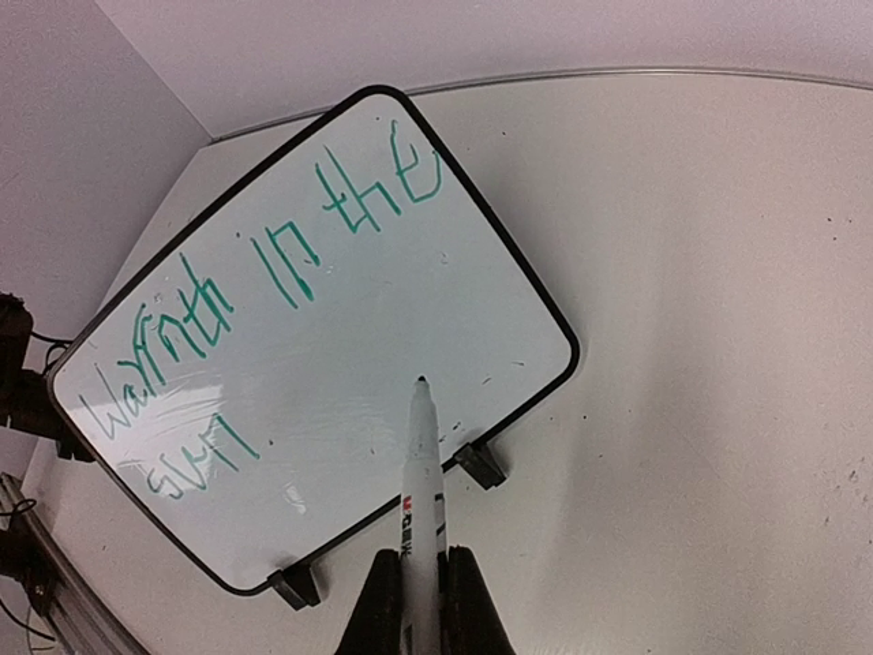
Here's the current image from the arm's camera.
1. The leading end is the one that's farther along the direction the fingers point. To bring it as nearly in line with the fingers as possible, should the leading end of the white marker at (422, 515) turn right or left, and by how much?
turn it left by 1°
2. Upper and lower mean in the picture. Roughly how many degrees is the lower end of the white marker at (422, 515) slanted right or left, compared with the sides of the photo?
left by 1°
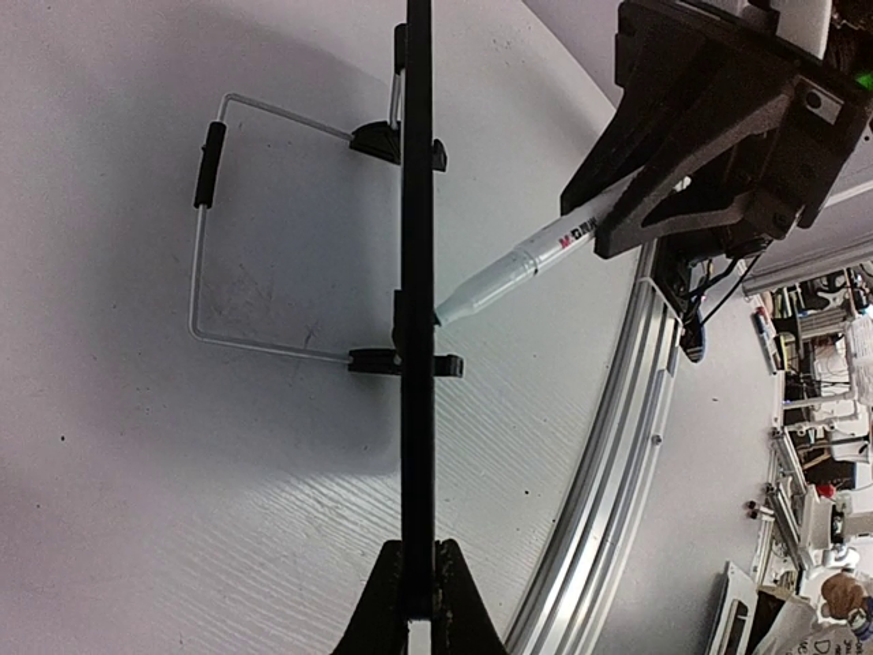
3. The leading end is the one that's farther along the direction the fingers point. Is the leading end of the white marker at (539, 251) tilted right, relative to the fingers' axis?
yes
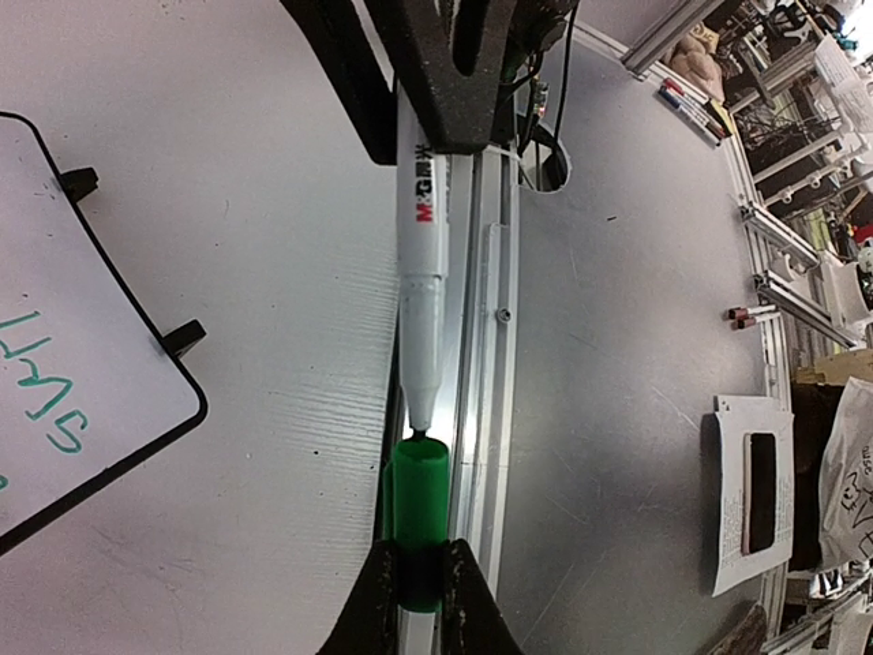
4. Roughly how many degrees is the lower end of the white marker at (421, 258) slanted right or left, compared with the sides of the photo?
right by 1°
